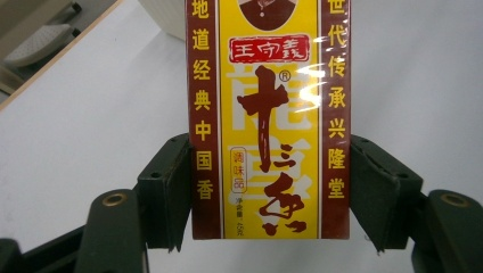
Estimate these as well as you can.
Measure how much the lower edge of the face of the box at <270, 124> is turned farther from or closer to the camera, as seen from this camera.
2 degrees farther
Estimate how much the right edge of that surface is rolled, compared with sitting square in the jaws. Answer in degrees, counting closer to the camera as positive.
2
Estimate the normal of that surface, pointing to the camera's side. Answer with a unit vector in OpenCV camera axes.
x=-0.04, y=0.08, z=-1.00
